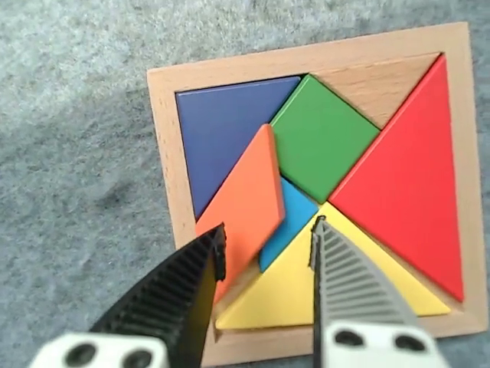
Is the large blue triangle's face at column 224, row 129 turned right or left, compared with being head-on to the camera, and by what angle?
Left by 5°
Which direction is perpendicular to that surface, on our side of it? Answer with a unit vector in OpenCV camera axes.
[-0.03, 0.10, -0.99]
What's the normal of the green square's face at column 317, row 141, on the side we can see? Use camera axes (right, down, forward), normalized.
[-0.03, 0.10, -0.99]
